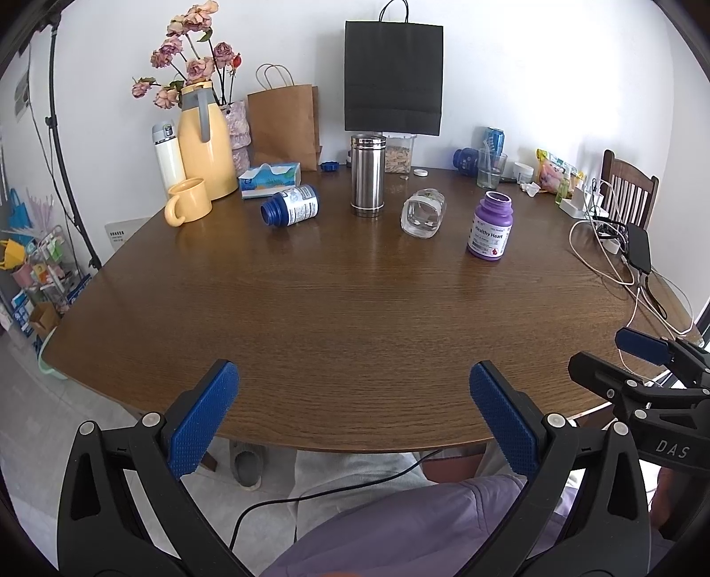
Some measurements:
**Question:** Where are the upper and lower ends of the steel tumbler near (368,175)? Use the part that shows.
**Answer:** (369,134) and (366,215)

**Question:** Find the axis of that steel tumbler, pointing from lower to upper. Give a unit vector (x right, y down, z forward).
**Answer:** [0.02, -0.78, -0.62]

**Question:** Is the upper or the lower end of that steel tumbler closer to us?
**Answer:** The upper end.

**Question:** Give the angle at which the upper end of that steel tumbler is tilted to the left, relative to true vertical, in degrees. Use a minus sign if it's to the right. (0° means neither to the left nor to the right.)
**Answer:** -1

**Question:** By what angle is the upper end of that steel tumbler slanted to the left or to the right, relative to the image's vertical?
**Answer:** 2 degrees to the right.

